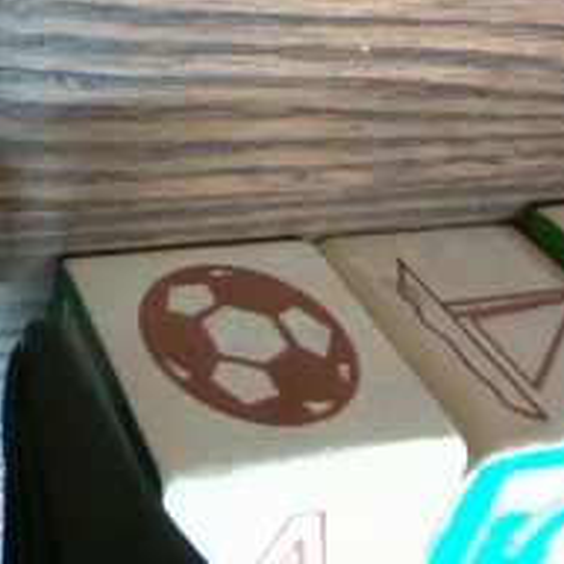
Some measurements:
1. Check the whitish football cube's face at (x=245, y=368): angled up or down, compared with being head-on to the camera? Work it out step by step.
Normal (right, down, forward): (0.22, -0.78, -0.58)
Result: Up.
